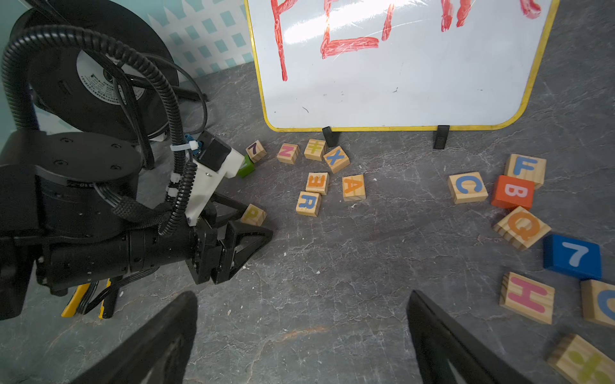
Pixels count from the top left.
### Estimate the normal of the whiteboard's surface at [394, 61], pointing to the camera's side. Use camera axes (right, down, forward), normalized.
x=-0.37, y=0.46, z=-0.81

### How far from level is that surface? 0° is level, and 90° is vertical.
54 deg.

